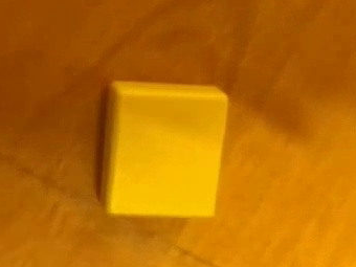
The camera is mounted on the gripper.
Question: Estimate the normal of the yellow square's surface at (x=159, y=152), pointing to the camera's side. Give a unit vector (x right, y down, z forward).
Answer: x=0.24, y=0.27, z=-0.93

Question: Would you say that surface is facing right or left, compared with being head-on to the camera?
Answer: right

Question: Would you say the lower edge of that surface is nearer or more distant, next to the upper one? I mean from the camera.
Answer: more distant

